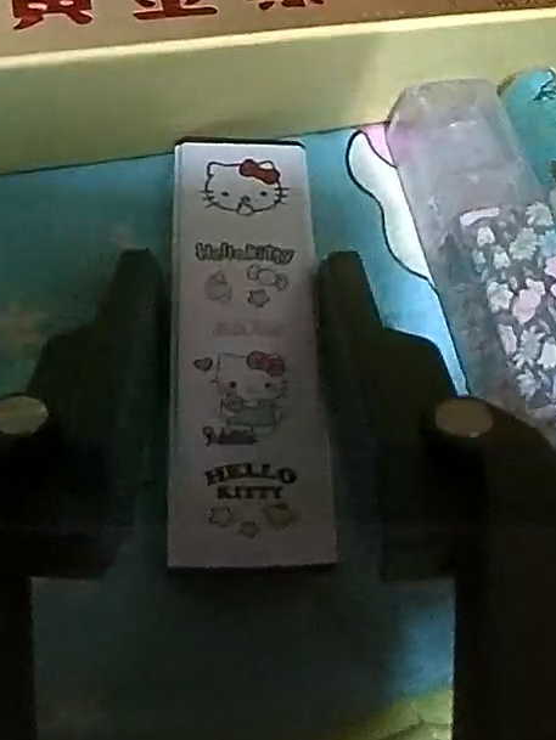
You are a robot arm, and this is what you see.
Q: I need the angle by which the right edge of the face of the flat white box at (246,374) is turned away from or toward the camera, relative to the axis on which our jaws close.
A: 8 degrees away
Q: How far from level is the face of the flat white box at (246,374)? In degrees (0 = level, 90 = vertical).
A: 2 degrees
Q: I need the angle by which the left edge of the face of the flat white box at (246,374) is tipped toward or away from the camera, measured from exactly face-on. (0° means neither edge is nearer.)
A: 10 degrees toward
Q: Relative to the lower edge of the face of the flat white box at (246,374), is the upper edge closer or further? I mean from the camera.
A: further
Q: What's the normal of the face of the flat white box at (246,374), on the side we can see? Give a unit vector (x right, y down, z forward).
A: x=0.20, y=-0.27, z=-0.94
